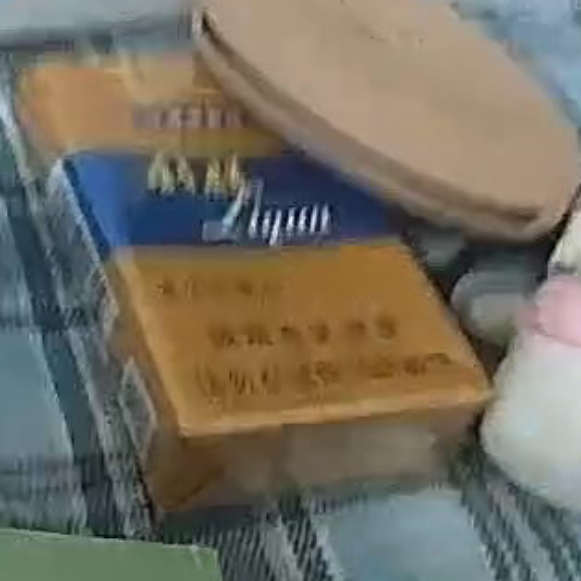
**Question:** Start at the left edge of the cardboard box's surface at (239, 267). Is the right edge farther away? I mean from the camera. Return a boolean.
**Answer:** true

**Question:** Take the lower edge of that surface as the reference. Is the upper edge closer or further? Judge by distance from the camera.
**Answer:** further

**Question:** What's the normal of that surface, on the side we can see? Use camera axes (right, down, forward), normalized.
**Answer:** [0.28, -0.68, -0.68]

